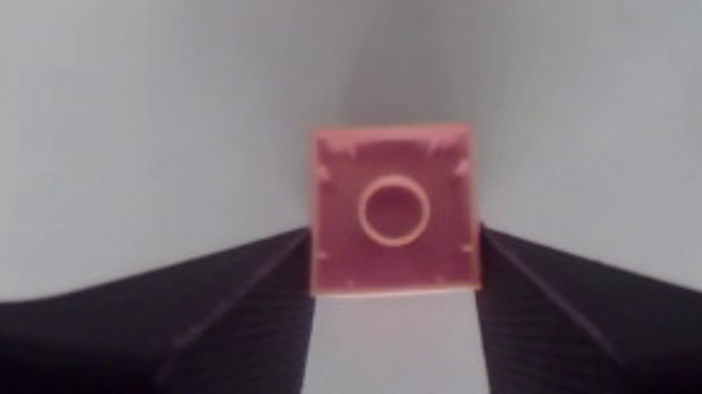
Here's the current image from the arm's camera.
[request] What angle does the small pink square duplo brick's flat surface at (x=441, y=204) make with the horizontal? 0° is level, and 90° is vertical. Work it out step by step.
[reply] Normal (right, down, forward): x=-0.11, y=-0.16, z=-0.98
Up: x=-0.08, y=-0.17, z=-0.98
Result: 2°.
